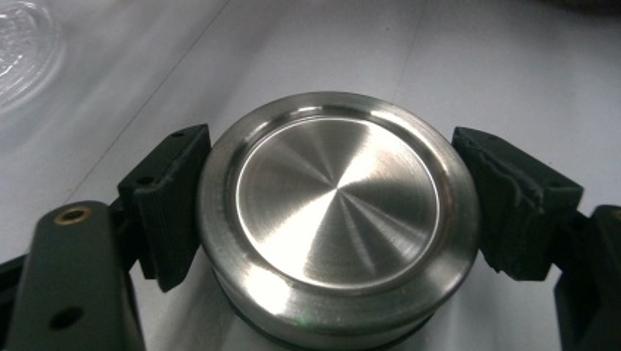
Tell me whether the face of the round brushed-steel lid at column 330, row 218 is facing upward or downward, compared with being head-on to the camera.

up

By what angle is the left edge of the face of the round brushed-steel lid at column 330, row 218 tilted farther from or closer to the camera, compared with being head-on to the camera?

closer by 4°

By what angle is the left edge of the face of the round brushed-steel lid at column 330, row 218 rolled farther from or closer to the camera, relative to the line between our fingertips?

closer by 1°

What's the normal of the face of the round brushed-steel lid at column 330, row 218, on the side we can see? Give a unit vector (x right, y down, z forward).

(0.01, -0.54, -0.84)

